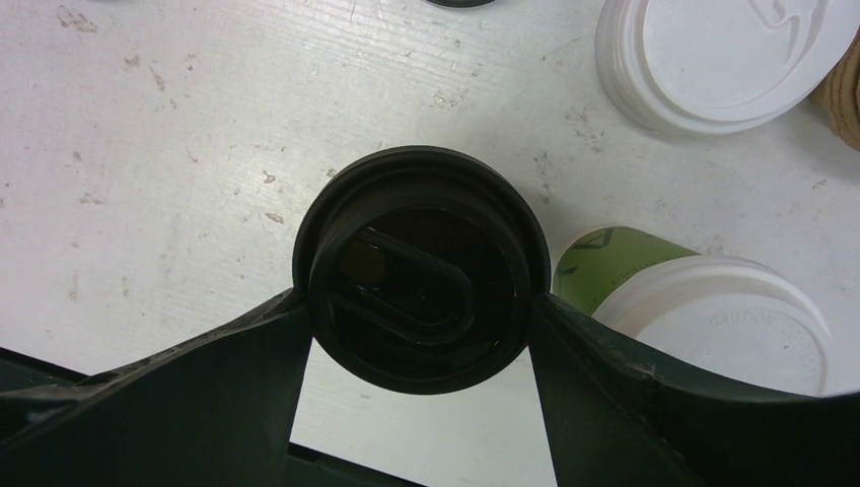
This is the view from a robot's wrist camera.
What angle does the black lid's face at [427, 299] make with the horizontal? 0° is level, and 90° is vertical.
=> 2°
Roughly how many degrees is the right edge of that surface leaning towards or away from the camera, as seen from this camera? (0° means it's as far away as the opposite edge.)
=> 2° towards the camera
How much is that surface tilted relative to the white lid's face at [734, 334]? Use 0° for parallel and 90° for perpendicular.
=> 2°
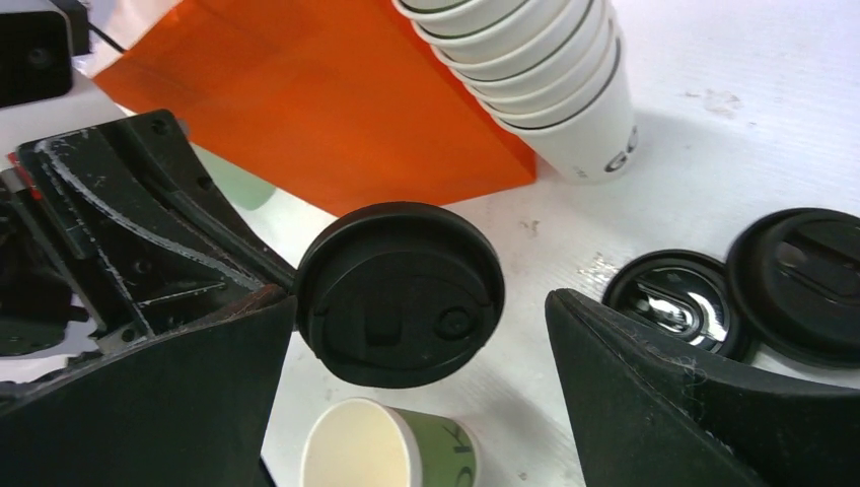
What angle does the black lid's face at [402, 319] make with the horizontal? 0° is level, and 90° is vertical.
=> 61°
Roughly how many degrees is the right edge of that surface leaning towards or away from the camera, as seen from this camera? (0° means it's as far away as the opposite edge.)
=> 1° away from the camera
